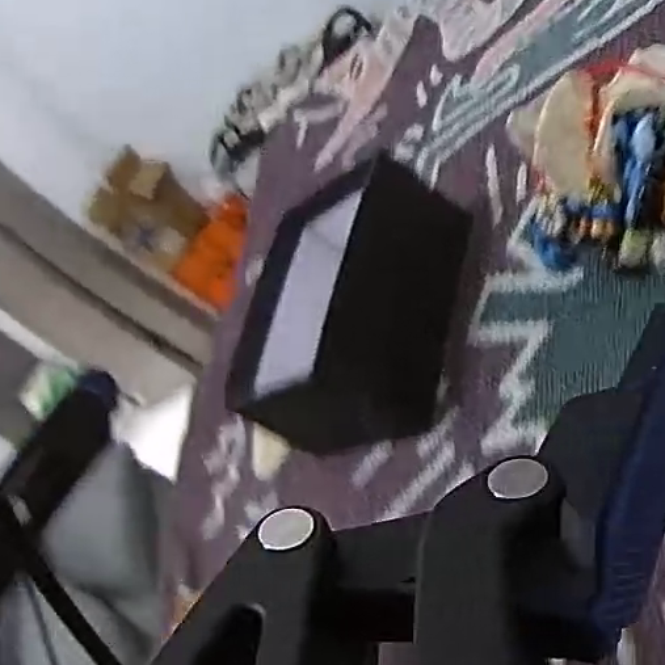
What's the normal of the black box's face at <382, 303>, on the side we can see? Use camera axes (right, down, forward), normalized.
(0.51, -0.21, -0.84)
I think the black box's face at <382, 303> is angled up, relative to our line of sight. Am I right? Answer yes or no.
yes
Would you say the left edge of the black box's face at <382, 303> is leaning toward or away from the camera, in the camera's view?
toward
